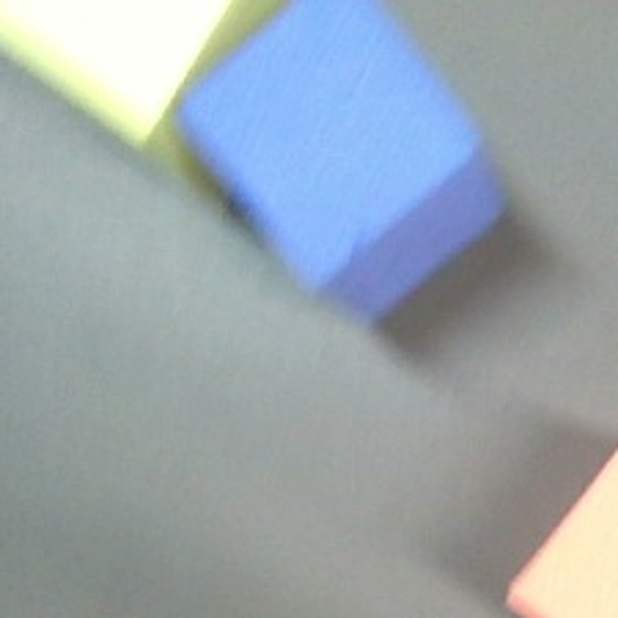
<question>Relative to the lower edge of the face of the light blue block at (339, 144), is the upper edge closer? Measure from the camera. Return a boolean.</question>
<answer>False</answer>
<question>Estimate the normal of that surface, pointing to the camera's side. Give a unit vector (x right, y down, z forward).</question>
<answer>x=-0.25, y=-0.20, z=-0.95</answer>
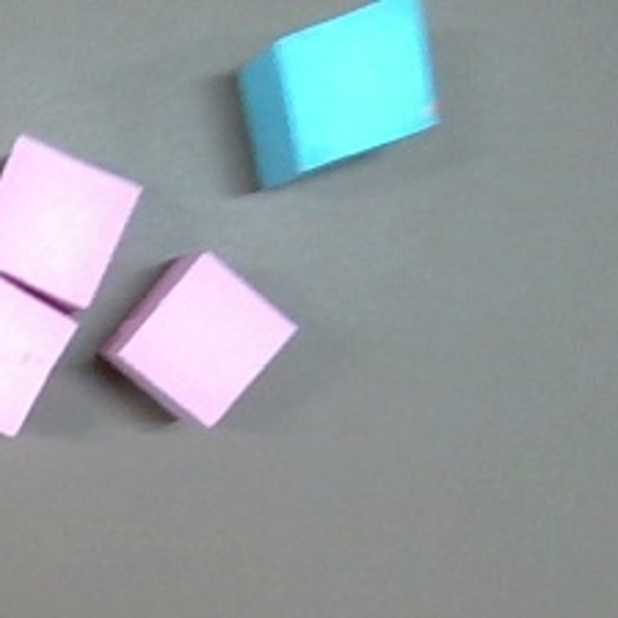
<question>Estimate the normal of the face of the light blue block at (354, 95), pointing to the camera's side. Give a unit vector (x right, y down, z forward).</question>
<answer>x=0.30, y=0.00, z=-0.95</answer>
